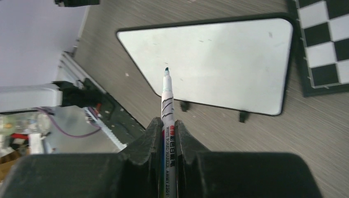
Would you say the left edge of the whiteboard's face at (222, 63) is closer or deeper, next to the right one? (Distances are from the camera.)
Deeper.

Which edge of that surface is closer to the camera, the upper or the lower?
Upper.

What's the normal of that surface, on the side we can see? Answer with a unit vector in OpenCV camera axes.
(-0.41, 0.79, -0.45)

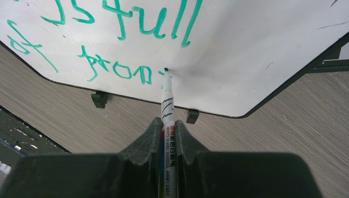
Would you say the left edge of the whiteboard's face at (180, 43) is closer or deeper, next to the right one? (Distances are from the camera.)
Deeper.

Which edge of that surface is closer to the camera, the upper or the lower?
Upper.

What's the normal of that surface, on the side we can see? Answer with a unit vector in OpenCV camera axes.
(-0.19, 0.90, -0.40)

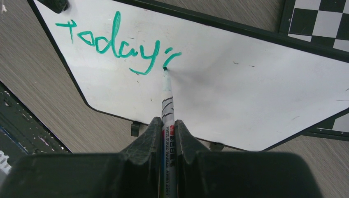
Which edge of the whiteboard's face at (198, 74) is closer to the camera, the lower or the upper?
Upper.

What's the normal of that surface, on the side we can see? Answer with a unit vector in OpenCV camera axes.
(-0.24, 0.81, -0.53)

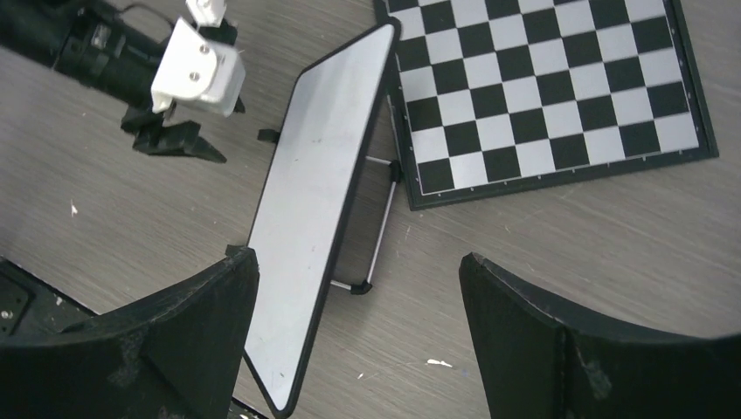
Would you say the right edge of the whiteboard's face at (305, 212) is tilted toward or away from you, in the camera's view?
Toward.

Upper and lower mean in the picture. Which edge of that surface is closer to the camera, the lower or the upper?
Lower.

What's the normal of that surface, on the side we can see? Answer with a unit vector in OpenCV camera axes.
(-0.80, -0.25, -0.55)

